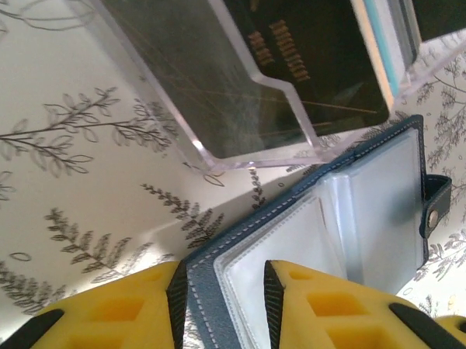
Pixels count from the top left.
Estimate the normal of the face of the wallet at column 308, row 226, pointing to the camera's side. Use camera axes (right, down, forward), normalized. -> [0.55, 0.19, -0.82]
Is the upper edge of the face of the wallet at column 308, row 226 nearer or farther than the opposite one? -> nearer
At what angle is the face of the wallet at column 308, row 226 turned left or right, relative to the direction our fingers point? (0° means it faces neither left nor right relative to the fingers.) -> 32° right
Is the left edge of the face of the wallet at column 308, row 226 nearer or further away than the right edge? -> nearer
